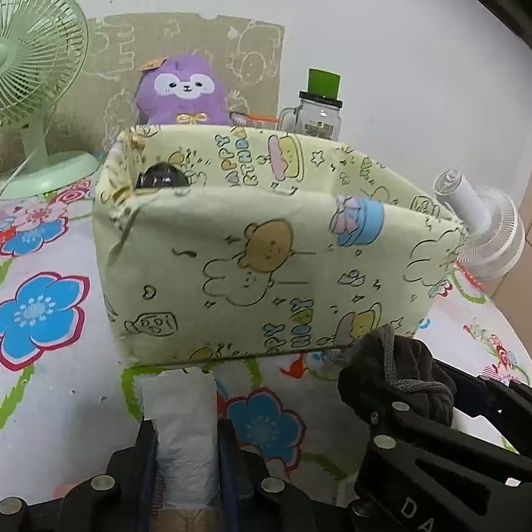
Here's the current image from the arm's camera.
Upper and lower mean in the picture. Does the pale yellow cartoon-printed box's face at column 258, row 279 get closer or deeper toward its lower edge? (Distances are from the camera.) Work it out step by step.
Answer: Normal (right, down, forward): (0.30, 0.62, -0.73)
Result: deeper
